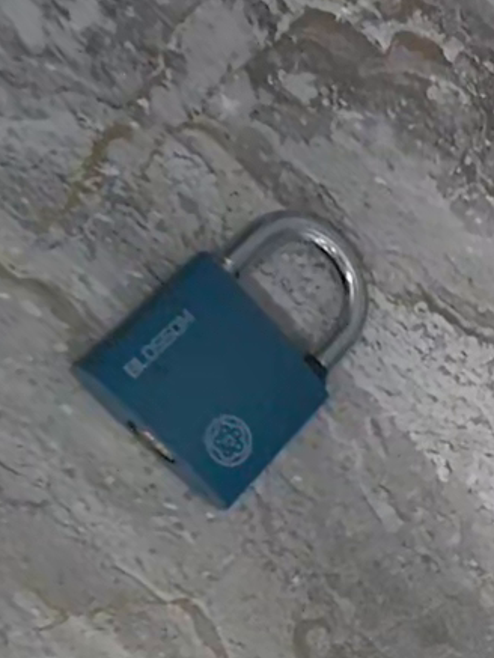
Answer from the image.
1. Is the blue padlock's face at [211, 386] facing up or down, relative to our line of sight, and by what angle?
5° up
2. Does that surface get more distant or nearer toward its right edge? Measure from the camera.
More distant
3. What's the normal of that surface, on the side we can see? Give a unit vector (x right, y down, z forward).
[0.36, -0.12, -0.93]
